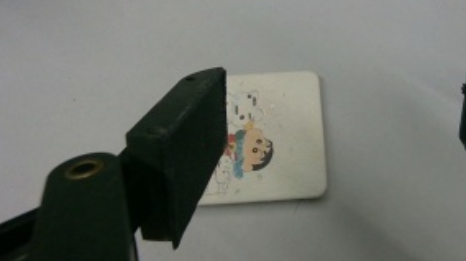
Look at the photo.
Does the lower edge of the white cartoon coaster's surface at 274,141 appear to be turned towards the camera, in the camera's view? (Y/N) Y
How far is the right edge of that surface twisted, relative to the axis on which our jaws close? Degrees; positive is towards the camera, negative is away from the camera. 0
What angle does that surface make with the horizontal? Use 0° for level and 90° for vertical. 2°.
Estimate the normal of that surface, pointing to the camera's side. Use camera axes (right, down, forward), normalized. x=-0.19, y=-0.36, z=-0.92
